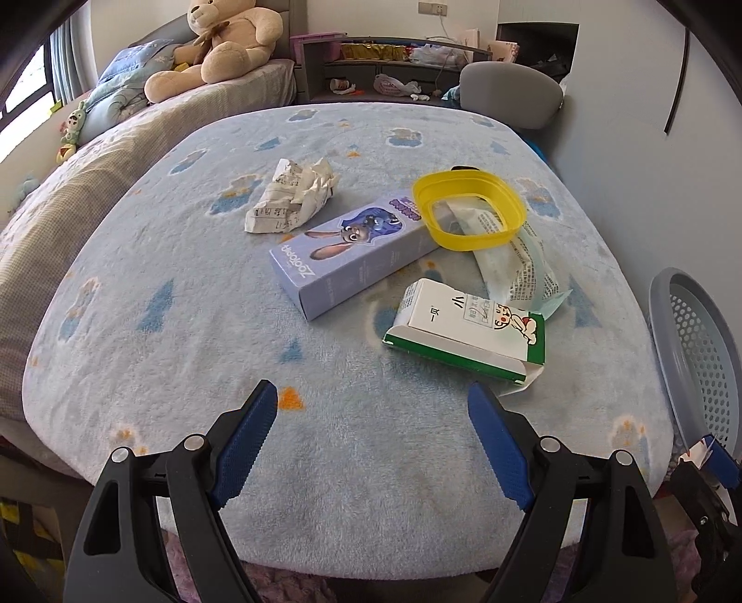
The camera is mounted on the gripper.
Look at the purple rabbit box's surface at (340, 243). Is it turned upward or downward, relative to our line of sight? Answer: Up.
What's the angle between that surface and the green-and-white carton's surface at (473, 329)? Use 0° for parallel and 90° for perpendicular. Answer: 1 deg.
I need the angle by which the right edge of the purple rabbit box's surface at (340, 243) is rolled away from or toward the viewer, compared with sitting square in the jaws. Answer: 0 deg.
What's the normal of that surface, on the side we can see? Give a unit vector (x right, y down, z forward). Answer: [0.02, -0.60, -0.80]
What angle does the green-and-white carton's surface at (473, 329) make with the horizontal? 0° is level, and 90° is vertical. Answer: 1 deg.
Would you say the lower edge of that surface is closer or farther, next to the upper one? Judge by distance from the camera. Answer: Closer.
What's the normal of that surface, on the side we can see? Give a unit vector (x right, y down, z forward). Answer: [0.01, -0.61, -0.79]
